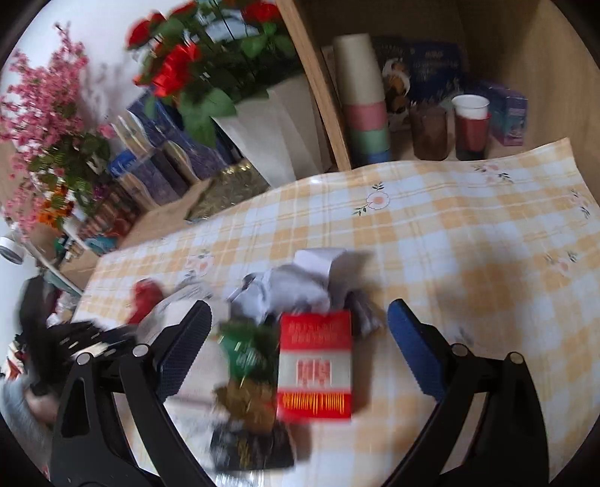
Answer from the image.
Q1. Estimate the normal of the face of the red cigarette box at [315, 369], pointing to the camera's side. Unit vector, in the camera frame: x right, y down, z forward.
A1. (-0.21, -0.53, -0.82)

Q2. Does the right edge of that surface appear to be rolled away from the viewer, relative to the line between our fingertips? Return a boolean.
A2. false

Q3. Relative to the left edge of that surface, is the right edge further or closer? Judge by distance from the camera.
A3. closer

